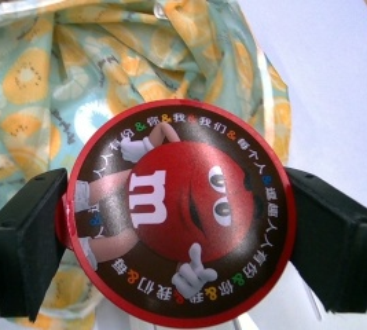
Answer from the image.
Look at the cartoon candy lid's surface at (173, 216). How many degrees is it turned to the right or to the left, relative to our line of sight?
to the right by 7°
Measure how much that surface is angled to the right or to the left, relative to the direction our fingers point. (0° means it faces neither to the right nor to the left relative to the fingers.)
to the right by 1°
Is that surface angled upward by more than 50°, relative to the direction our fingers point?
no
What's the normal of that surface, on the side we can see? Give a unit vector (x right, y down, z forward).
(0.15, -0.20, -0.97)
